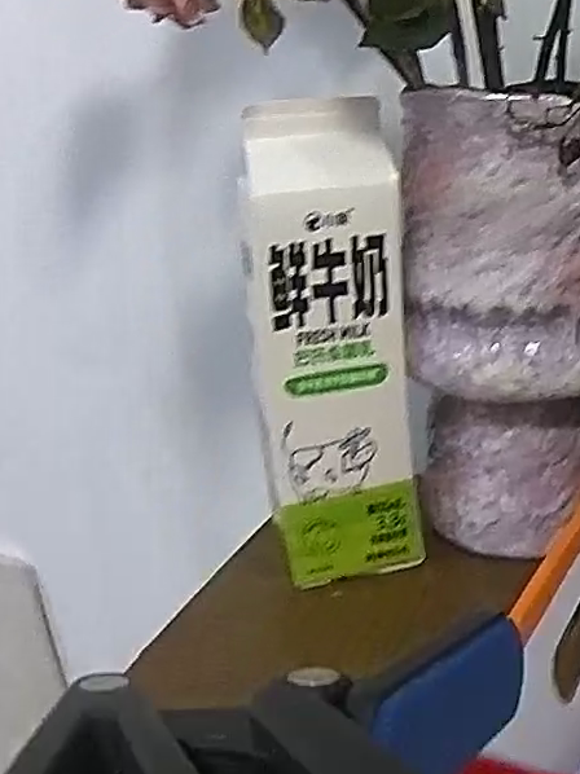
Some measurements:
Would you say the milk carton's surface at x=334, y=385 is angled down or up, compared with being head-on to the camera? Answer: down
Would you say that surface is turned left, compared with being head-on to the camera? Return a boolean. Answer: false
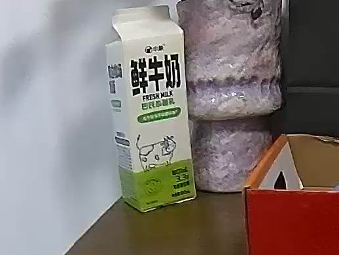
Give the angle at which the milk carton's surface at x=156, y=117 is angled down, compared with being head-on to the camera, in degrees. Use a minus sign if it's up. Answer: 4
